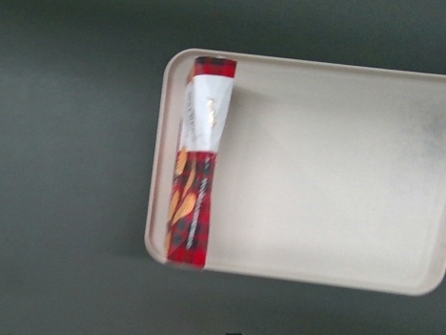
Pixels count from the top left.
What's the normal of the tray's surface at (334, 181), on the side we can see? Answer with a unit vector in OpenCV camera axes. (0.14, 0.01, -0.99)
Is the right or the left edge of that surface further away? right
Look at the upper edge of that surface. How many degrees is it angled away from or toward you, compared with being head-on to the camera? 4° toward
